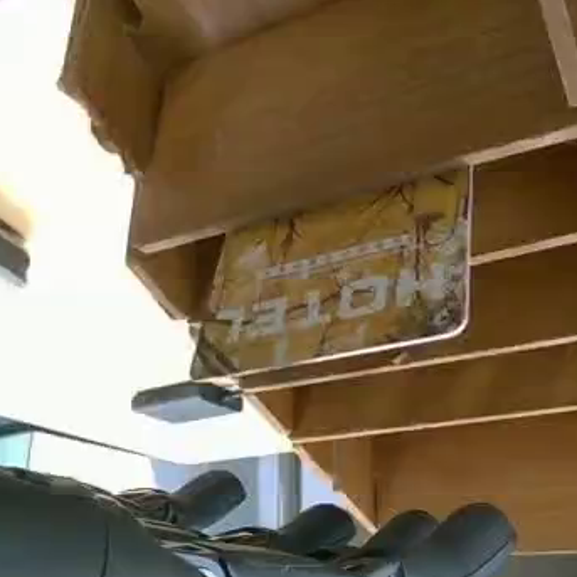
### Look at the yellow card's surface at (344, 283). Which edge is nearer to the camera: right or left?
Right.

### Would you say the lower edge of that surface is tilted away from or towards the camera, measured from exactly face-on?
Towards.

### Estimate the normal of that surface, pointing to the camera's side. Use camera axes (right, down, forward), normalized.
x=-0.49, y=-0.60, z=-0.63

